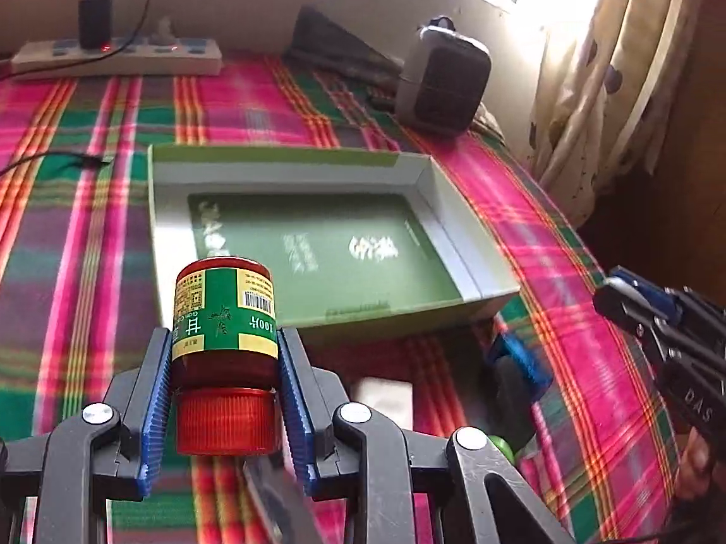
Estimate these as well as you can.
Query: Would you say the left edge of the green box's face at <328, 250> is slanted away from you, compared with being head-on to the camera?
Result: Nope.
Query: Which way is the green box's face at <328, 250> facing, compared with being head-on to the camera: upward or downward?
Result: Upward.
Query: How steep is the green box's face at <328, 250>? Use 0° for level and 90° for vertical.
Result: 1 degree.
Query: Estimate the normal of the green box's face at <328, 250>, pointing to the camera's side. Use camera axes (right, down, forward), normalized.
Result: [0.39, -0.61, -0.69]
